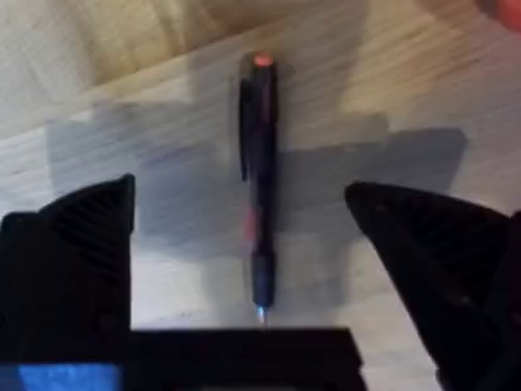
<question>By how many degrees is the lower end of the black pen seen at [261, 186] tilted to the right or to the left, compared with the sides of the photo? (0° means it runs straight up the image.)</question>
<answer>Right by 2°</answer>
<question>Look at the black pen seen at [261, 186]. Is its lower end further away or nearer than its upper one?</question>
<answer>Further away</answer>
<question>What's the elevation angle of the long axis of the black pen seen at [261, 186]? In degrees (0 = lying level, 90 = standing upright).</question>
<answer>1°</answer>
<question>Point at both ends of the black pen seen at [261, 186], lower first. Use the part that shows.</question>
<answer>[266, 323] and [256, 53]</answer>
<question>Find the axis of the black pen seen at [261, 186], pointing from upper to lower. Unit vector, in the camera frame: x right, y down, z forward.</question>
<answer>x=0.03, y=0.87, z=0.50</answer>
